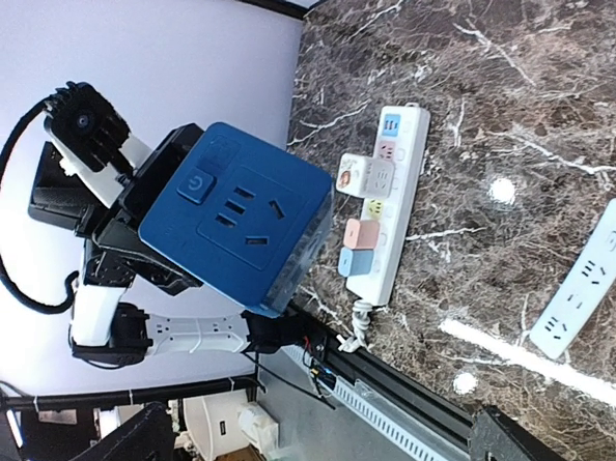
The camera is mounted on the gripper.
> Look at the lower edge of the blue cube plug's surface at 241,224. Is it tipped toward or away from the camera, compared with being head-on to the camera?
Toward.
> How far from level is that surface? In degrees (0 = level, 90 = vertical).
56°.
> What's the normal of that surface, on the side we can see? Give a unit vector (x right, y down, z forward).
x=-0.04, y=-0.28, z=-0.96
